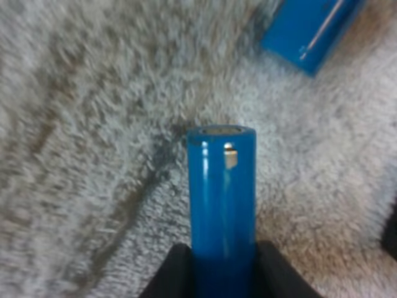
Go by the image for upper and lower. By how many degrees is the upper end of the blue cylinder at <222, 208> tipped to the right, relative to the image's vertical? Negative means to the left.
-2
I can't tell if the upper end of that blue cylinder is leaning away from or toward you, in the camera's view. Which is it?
Toward
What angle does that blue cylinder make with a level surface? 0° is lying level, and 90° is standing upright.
4 degrees
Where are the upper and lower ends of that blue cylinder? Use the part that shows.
<219, 125> and <225, 297>
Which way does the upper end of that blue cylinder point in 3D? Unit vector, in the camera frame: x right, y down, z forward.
x=-0.05, y=-0.98, z=-0.19
